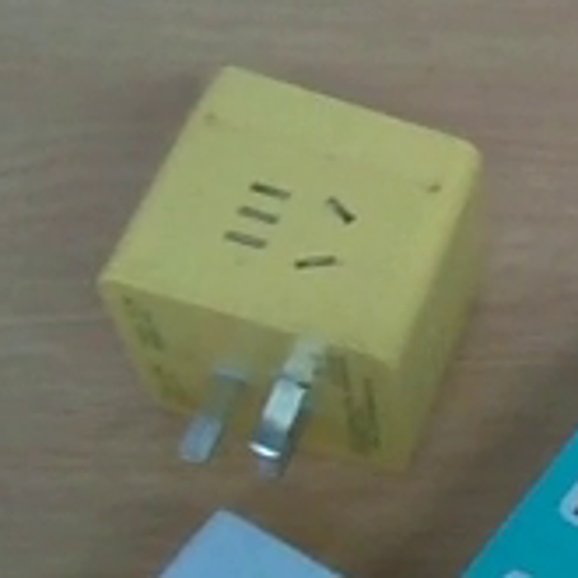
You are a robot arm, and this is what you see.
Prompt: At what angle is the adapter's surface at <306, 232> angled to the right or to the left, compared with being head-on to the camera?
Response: 5 deg to the left.

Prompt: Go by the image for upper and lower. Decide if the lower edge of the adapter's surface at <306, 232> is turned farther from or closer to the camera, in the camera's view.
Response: Closer to the camera.

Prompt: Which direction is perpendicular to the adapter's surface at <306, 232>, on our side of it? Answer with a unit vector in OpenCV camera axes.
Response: x=-0.09, y=-0.51, z=-0.85

